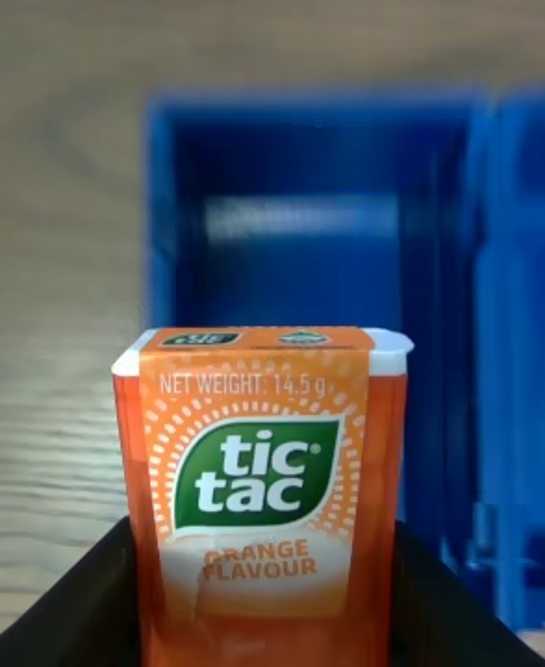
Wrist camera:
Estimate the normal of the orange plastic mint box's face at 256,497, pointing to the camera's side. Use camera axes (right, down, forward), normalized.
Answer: x=0.05, y=0.16, z=-0.99
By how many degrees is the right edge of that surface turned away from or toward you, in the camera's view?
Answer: 2 degrees away from me
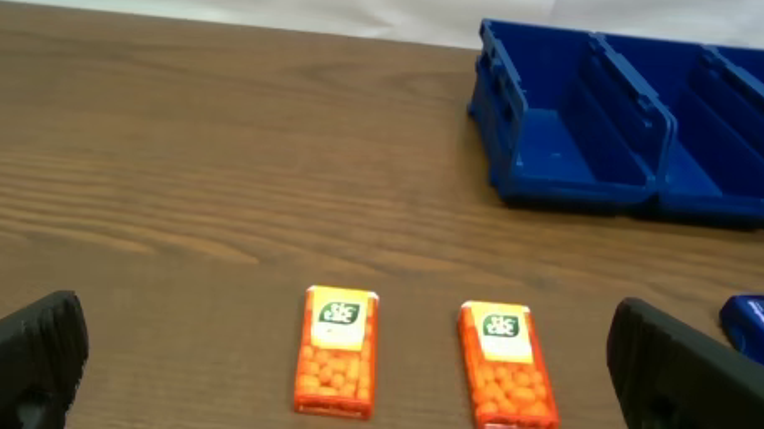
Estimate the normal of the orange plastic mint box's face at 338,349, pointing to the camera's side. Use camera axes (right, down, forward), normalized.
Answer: x=0.15, y=-0.69, z=-0.71
